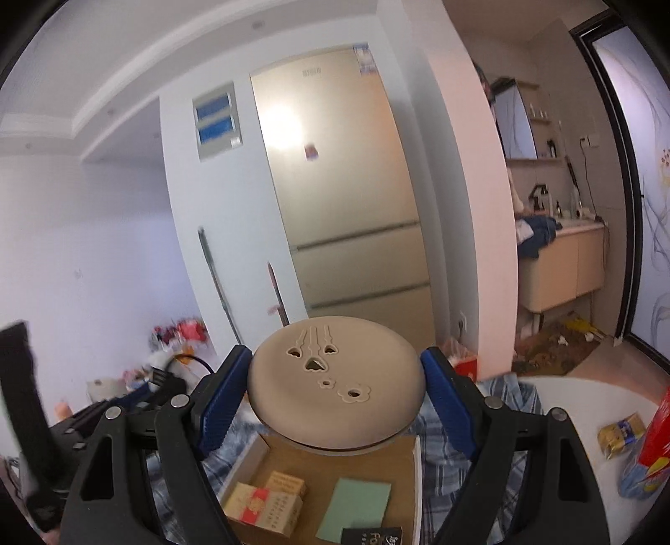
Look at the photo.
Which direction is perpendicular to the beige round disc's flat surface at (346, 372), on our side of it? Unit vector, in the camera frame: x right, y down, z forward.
(0.04, -0.87, -0.48)
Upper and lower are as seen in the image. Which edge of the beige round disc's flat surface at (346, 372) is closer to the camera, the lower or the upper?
The lower edge
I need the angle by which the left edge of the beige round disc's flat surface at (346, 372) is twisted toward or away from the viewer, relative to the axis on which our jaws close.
2° toward the viewer
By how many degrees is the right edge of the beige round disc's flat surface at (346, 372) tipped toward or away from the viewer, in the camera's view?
5° away from the viewer
